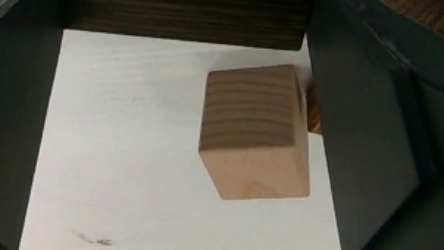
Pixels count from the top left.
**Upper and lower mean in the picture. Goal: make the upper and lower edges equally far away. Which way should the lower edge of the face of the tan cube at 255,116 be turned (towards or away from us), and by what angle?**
turn it 33° away from us

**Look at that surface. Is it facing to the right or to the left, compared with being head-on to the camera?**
left

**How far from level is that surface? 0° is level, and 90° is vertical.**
89°

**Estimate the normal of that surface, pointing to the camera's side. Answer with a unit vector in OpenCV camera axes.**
x=-0.21, y=-0.52, z=-0.83

